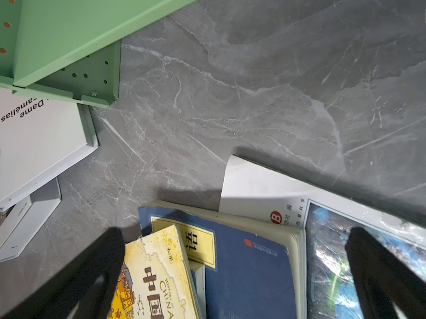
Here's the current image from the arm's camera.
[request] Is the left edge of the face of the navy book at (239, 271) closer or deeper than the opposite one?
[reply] Deeper.
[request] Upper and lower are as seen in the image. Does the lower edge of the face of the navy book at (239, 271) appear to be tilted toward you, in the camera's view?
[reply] Nope.
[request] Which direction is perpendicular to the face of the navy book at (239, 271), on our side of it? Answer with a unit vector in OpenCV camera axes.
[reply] x=-0.70, y=0.16, z=-0.70
